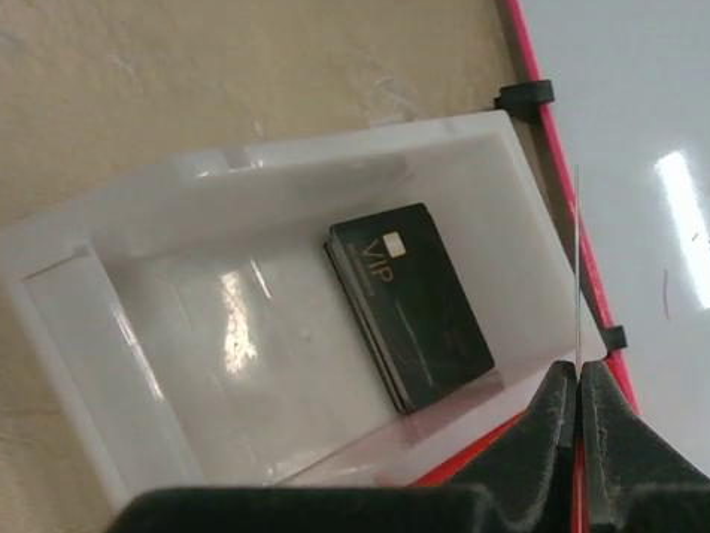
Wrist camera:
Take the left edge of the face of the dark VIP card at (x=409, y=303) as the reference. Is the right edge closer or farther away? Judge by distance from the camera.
farther away
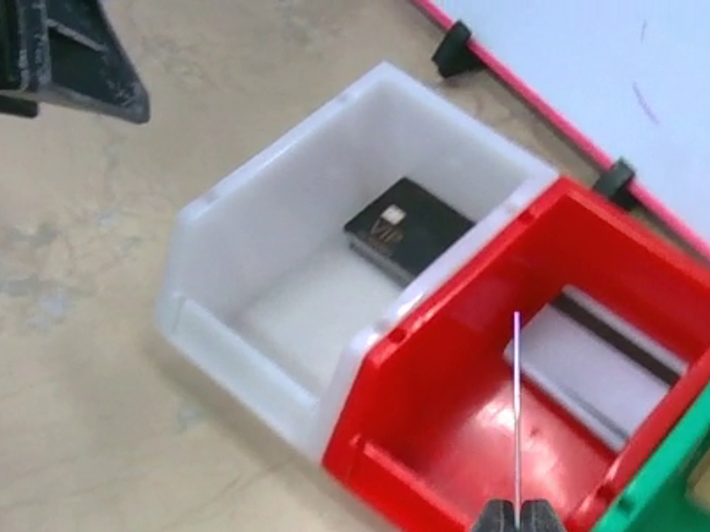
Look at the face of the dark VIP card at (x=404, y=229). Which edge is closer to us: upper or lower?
lower
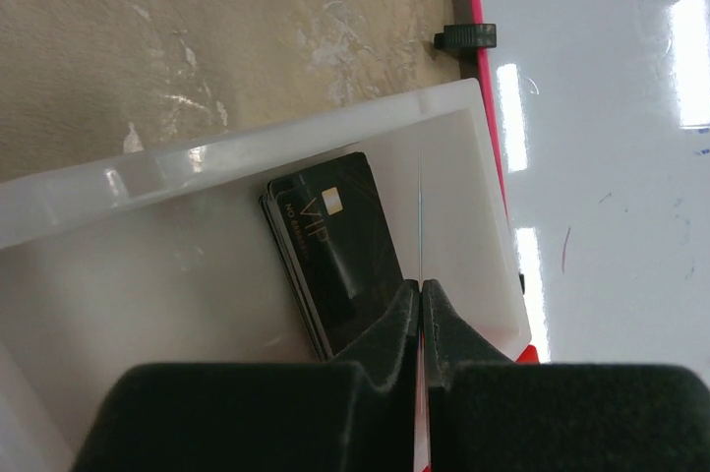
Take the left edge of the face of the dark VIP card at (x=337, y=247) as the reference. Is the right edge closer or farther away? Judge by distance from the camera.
farther away
